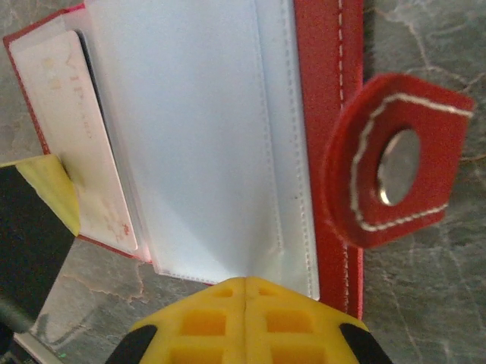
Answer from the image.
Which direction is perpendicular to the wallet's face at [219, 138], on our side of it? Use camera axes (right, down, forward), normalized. [-0.47, 0.34, -0.82]
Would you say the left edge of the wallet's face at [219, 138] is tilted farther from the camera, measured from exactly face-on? Yes
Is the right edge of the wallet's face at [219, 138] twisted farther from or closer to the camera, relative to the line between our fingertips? Closer to the camera
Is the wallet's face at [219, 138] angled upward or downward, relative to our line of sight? Downward
